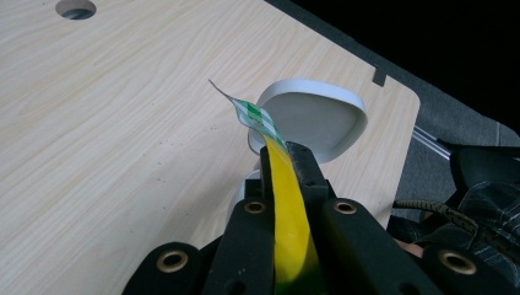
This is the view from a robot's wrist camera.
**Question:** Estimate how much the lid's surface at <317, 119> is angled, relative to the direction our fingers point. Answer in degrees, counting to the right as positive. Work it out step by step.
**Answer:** Normal (right, down, forward): [-0.07, 0.85, -0.52]
Fingers: [0.00, -0.30, 0.95]
Result: -5

